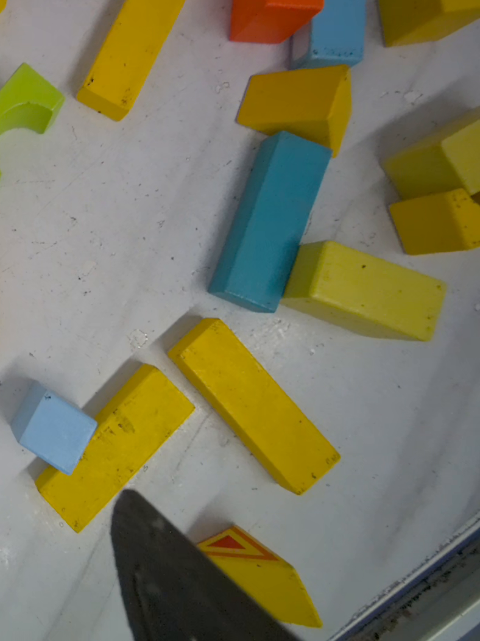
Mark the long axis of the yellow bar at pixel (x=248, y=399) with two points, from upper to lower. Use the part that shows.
(x=188, y=330) and (x=321, y=484)
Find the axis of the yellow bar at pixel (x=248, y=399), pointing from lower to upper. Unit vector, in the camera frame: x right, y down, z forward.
(-0.55, -0.74, -0.39)
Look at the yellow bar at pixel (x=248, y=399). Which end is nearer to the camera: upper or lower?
Upper
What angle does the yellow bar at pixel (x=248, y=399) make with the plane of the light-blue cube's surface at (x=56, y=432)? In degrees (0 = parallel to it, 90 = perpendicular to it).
0°
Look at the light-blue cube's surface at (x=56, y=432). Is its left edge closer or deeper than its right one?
Closer
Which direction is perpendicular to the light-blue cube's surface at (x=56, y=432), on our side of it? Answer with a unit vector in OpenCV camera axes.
(0.57, 0.01, -0.82)
